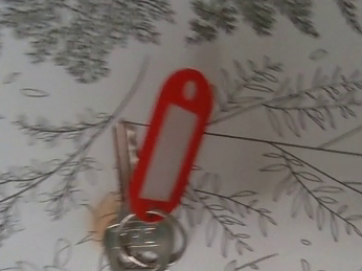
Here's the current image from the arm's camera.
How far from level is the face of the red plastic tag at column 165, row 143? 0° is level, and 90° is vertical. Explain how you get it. Normal (right, down, forward): [0.67, 0.23, -0.70]
Up: [-0.16, -0.05, -0.99]
Result: 55 degrees
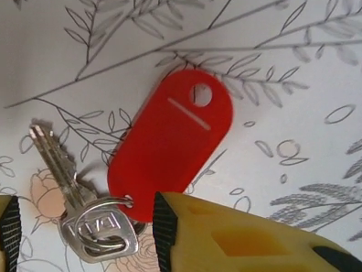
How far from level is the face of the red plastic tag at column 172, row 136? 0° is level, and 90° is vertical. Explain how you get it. Normal (right, down, forward): [0.02, 0.33, -0.94]
Up: [0.12, 0.43, -0.89]
Result: 9 degrees
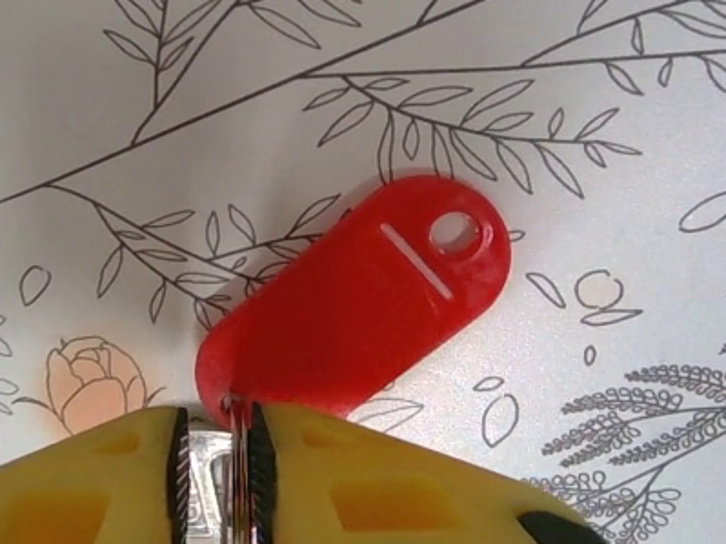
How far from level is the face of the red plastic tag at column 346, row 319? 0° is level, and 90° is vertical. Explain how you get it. Normal (right, down, forward): [0.04, 0.41, -0.91]
Up: [0.06, 0.42, -0.90]
Result: 1 degree
